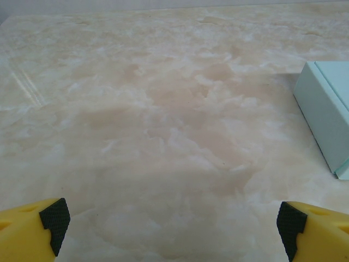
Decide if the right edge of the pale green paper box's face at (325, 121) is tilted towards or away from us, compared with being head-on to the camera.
Towards us
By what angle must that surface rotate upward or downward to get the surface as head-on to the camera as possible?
Turn it upward by 3 degrees
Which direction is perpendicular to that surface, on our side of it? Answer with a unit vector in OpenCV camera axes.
[-1.00, 0.04, 0.06]
